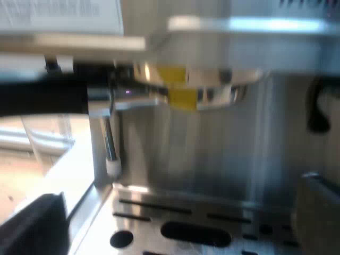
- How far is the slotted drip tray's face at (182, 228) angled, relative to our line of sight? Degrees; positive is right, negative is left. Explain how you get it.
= Normal (right, down, forward): [-0.02, -0.85, -0.53]
Result: 0
